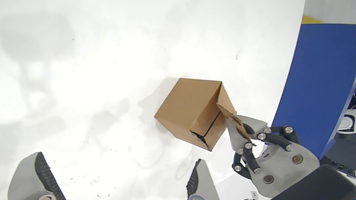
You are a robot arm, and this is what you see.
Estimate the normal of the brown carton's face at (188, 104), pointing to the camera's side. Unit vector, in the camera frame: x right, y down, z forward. (-0.50, -0.57, -0.65)
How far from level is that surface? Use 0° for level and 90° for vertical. 89°
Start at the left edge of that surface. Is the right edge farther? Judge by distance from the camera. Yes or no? No
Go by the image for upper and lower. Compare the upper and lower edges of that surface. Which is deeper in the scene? The upper edge
